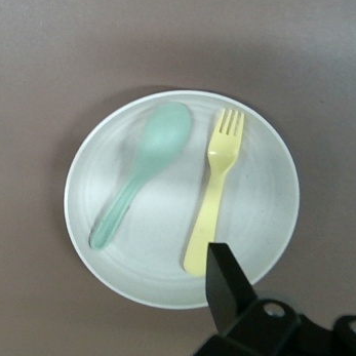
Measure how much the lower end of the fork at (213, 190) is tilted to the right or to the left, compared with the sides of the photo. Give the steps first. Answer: Ends: lower (191, 274); upper (234, 109)
Result: 15° to the left
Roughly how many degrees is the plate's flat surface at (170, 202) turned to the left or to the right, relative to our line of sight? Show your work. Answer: Normal (right, down, forward): (0.14, 0.35, -0.93)
Result: 8° to the right
